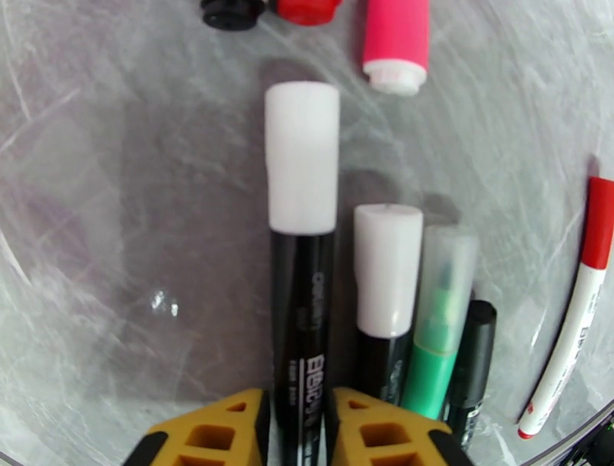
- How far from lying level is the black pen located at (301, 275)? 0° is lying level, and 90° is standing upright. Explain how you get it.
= Ends: upper (304, 82); lower (297, 465)
Axis, lower to upper (right, down, forward): x=0.02, y=-0.98, z=-0.21
Up: x=0.14, y=0.26, z=-0.96
Result: 3 degrees.
